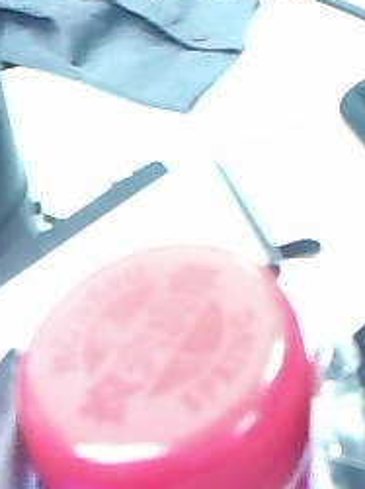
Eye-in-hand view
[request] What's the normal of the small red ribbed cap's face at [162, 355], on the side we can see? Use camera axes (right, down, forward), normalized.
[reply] [-0.10, -0.72, -0.69]
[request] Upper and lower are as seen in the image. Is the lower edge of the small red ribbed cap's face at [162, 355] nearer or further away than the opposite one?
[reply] Nearer
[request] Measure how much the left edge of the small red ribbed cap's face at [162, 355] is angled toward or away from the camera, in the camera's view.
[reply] 8° away
